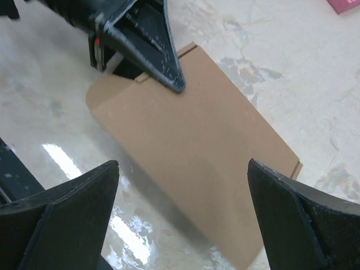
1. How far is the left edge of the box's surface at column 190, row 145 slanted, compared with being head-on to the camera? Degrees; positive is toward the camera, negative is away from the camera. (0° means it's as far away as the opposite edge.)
22
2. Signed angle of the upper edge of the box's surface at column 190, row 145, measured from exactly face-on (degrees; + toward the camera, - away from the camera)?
-9
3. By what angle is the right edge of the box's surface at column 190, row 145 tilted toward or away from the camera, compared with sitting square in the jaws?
20 degrees away from the camera
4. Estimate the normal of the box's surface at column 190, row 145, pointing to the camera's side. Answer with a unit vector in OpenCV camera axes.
(0.32, -0.19, -0.93)
